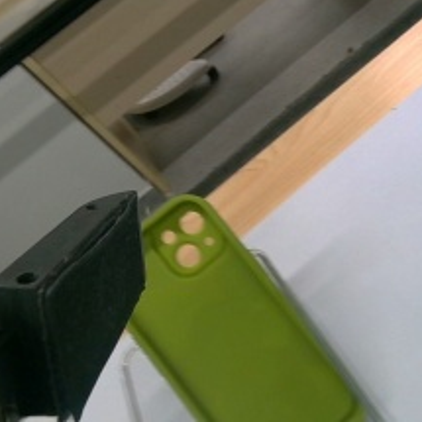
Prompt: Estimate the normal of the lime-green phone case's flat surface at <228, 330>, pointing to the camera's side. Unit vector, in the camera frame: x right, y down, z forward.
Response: x=-0.18, y=-0.02, z=-0.98

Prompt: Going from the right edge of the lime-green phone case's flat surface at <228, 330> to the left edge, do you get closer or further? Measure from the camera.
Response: further

